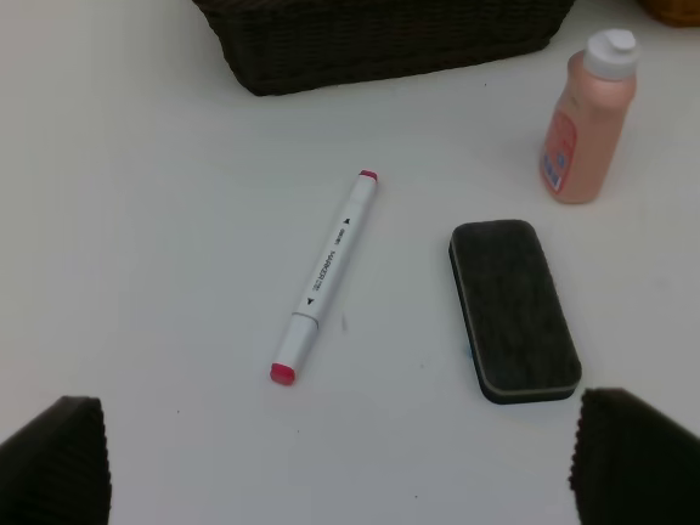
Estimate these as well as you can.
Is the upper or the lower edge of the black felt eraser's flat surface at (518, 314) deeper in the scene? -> the upper edge
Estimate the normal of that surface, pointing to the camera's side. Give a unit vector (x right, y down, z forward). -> (0.01, -0.57, -0.82)
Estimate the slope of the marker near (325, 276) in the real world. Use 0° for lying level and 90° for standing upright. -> 0 degrees
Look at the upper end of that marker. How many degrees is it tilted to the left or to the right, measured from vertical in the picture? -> to the right by 24 degrees
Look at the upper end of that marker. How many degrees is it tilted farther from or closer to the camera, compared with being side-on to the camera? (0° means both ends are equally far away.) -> farther from the camera by 32 degrees
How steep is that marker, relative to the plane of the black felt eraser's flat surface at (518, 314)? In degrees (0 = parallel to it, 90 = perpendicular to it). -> 0 degrees
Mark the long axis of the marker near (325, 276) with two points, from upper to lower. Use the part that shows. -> (372, 172) and (278, 383)
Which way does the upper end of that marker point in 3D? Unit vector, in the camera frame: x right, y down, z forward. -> (0.33, -0.77, 0.54)
